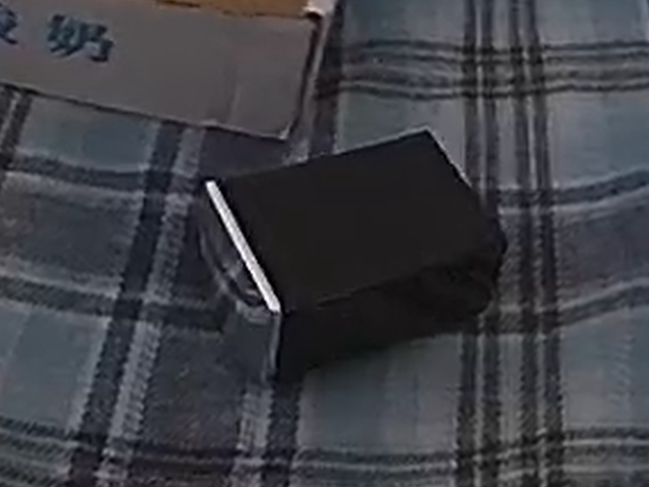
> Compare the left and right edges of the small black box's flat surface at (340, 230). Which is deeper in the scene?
Right.
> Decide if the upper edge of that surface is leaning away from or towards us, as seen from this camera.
Away.
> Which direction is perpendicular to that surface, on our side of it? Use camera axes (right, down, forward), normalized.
(0.14, -0.57, -0.81)
